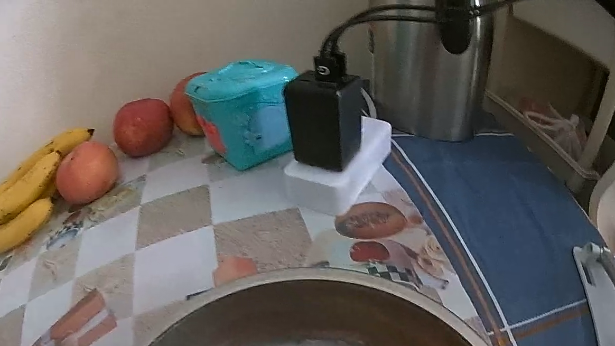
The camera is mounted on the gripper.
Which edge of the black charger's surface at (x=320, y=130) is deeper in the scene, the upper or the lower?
Lower
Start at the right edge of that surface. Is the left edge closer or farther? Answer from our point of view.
Farther
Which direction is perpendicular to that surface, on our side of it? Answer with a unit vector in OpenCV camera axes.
[-0.40, 0.58, -0.71]
